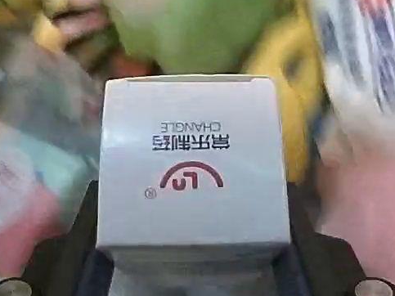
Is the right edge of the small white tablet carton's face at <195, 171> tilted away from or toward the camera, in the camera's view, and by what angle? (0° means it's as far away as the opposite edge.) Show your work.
Normal (right, down, forward): [0.00, -0.32, -0.95]
Result: 0°
